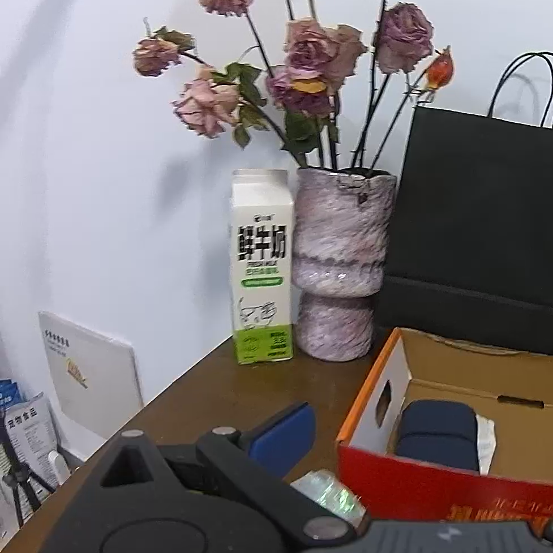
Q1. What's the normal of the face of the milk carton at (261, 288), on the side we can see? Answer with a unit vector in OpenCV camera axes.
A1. x=0.17, y=0.29, z=-0.94

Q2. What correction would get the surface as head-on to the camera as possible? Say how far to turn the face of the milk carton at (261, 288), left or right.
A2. turn it 9° left

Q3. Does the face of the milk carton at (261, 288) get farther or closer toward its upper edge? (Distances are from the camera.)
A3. closer

